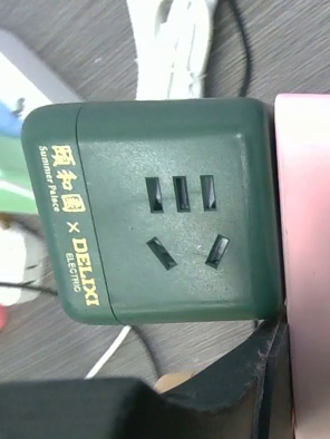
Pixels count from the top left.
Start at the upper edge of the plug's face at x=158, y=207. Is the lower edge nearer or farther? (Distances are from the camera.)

farther

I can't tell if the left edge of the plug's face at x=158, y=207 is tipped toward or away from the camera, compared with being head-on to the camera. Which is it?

away from the camera

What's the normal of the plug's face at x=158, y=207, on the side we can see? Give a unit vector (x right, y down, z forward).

(-0.32, 0.20, -0.93)

